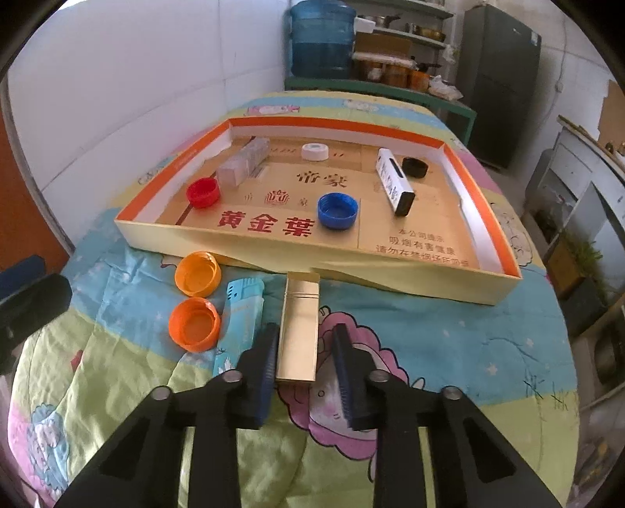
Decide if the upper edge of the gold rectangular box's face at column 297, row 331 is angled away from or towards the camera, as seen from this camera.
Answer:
Away.
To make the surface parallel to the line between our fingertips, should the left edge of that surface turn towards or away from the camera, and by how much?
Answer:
0 degrees.
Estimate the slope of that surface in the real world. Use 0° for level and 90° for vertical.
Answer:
1 degree.
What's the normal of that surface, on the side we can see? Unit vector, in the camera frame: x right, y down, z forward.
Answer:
(0.01, -0.64, -0.77)
